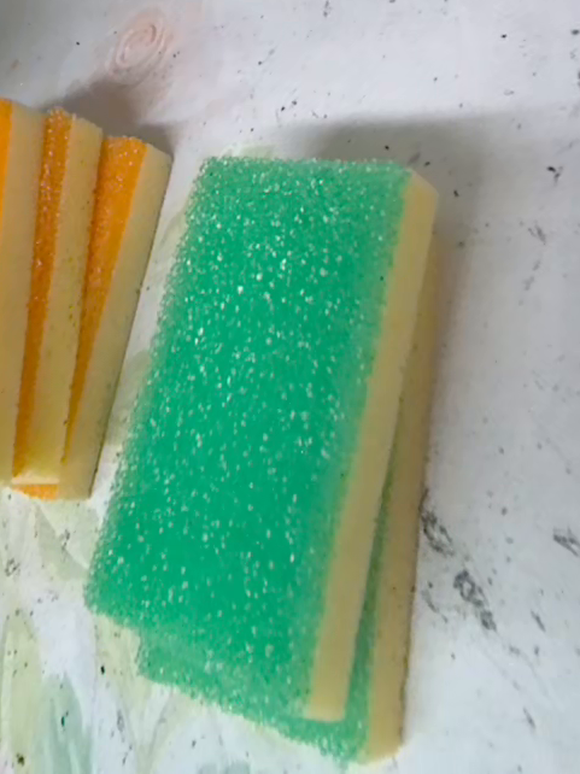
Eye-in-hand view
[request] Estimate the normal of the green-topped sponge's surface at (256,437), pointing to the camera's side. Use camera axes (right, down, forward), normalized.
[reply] (-0.53, -0.16, -0.83)
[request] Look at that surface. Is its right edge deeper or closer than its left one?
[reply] closer
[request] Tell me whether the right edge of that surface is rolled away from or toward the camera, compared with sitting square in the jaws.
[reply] toward the camera
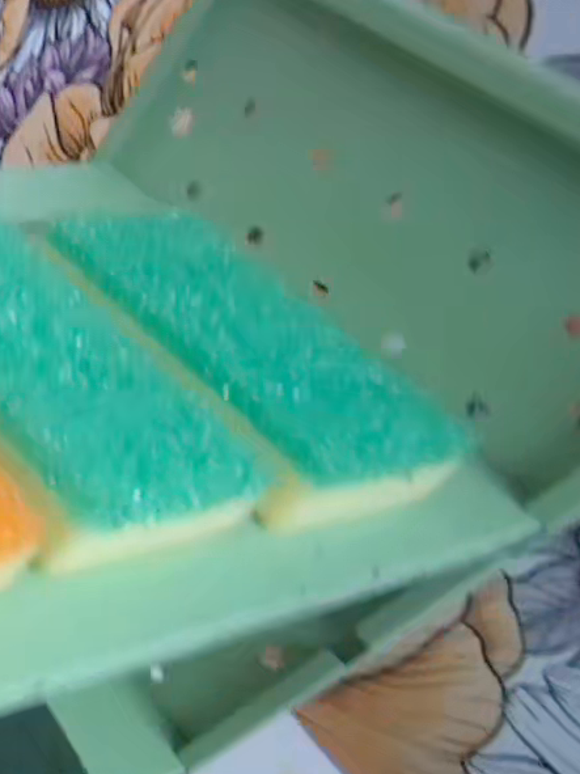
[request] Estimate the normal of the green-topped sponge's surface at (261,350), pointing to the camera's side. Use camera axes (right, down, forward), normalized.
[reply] (0.57, -0.72, -0.39)
